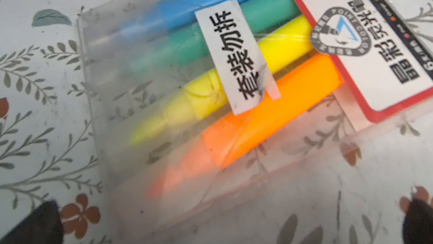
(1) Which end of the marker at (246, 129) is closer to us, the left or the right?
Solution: left
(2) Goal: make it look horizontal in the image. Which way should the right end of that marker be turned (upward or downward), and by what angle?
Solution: turn it 33° down
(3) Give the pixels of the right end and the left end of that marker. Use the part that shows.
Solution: (338, 69) and (149, 194)
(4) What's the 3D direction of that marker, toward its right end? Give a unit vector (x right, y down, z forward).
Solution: x=0.87, y=-0.49, z=0.08
